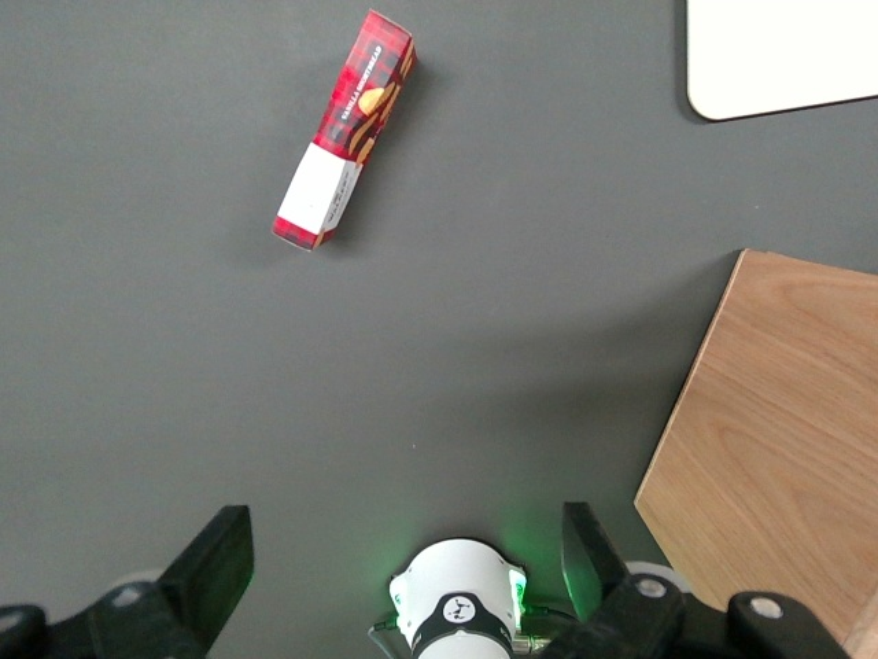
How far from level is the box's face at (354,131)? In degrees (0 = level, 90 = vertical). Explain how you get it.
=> Normal (right, down, forward): x=0.02, y=0.25, z=-0.97
Up: x=0.02, y=0.27, z=-0.96
Result: 2°
